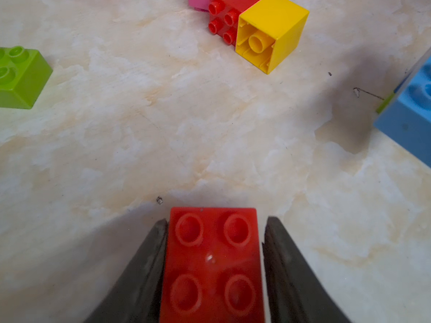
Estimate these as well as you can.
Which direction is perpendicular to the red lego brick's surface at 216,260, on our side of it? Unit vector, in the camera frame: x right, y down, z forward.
(0.03, -0.41, -0.91)
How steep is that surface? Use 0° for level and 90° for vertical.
2°
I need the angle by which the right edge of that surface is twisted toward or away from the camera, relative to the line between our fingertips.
away from the camera by 2°
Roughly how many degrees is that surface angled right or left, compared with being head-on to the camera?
right by 2°
